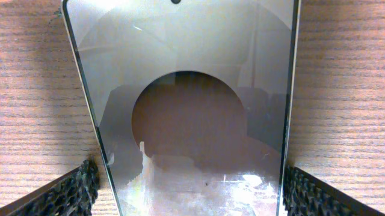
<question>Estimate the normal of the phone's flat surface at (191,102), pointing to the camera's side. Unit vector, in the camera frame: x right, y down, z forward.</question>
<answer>x=-0.02, y=0.34, z=-0.94</answer>
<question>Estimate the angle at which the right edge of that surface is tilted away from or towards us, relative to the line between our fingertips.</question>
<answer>0 deg.</answer>
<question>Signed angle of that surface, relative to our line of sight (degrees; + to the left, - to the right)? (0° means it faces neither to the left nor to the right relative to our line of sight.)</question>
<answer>1</answer>
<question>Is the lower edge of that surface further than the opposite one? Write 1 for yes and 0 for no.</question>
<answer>1</answer>
